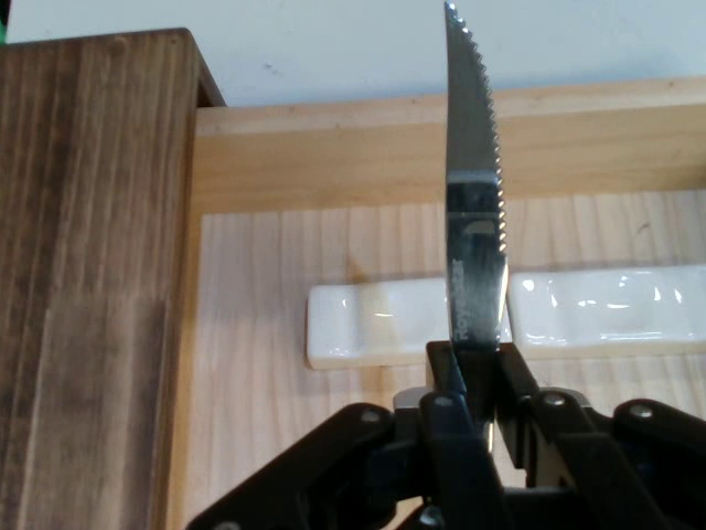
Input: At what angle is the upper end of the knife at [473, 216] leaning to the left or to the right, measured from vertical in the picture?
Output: 2 degrees to the left
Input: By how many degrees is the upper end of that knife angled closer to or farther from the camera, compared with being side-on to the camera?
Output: 0 degrees
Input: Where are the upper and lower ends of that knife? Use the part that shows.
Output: [467, 0] and [480, 423]
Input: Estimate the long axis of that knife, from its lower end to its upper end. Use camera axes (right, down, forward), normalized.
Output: (-0.04, -1.00, -0.06)
